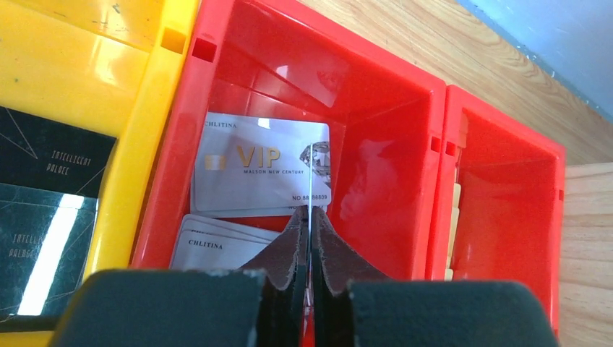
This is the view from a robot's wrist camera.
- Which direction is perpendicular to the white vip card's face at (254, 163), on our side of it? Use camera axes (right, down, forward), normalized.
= (0.45, -0.08, -0.89)
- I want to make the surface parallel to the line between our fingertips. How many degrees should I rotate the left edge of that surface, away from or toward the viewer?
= turn it 27 degrees away from the viewer
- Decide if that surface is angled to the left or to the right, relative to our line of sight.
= to the right
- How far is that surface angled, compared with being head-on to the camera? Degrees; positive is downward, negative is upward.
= -6
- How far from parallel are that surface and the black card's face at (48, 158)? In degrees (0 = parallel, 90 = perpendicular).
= 2 degrees
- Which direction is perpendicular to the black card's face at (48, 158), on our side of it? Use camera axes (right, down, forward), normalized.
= (0.45, -0.12, -0.88)
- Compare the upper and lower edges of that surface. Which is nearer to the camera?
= the lower edge
